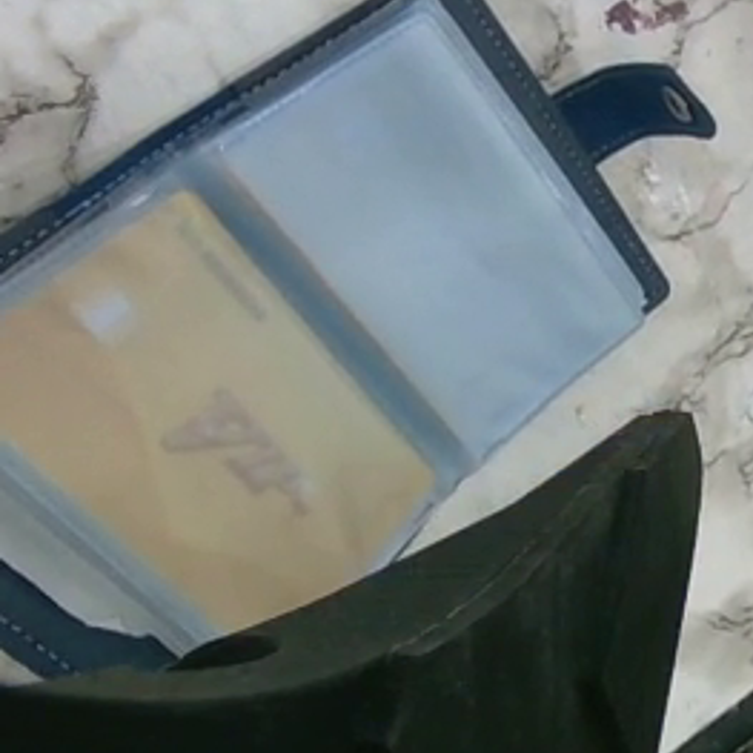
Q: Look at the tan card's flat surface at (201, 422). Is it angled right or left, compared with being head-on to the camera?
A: Right.
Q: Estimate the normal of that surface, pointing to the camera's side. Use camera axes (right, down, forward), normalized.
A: [0.57, -0.03, -0.82]
